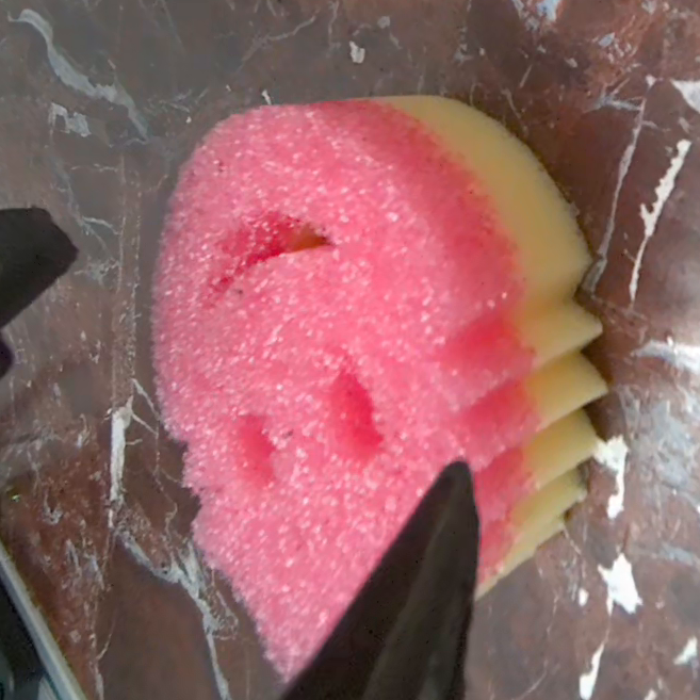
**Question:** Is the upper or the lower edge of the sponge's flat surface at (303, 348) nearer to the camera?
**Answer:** upper

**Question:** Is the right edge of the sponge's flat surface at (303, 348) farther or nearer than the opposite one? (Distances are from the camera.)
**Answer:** nearer

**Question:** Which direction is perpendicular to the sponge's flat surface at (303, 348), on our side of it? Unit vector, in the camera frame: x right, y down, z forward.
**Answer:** [-0.78, 0.27, -0.56]

